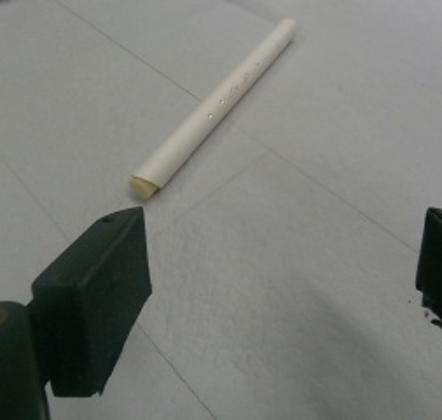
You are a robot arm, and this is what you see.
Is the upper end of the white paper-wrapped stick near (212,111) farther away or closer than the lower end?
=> farther away
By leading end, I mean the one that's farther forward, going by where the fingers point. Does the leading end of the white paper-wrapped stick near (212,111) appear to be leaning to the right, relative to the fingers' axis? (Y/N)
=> Y
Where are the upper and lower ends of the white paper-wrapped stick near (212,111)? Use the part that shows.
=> (295,20) and (134,196)
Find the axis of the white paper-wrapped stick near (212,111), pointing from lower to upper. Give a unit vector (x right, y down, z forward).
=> (0.52, -0.71, 0.47)
